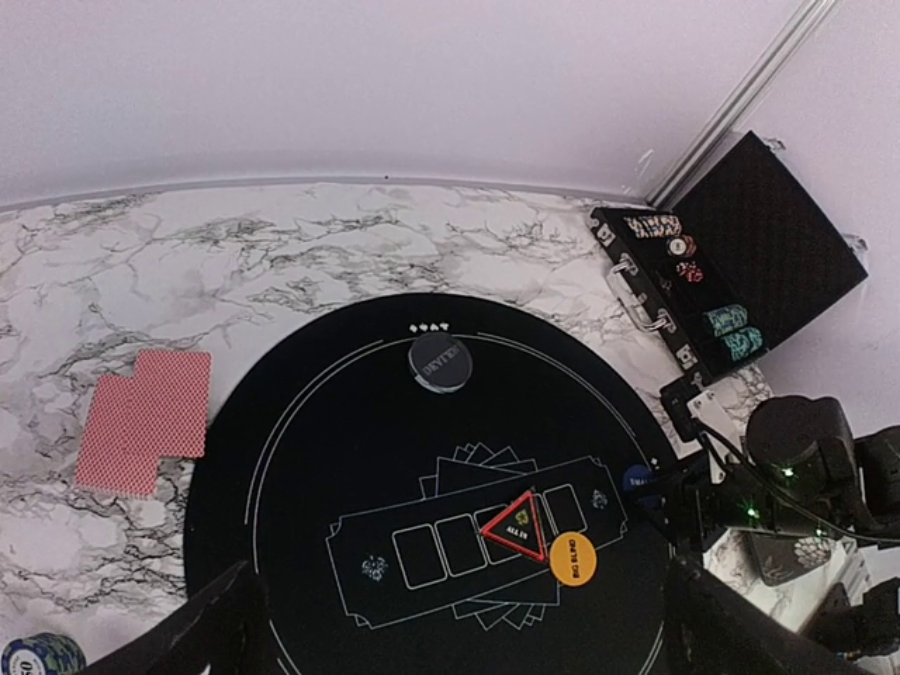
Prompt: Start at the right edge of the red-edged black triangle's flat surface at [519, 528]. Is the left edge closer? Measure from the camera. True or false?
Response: True

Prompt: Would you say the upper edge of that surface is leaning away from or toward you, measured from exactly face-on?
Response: Away

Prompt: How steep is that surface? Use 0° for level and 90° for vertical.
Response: 1°

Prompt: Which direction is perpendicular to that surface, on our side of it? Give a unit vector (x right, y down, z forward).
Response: (0.34, -0.54, -0.77)

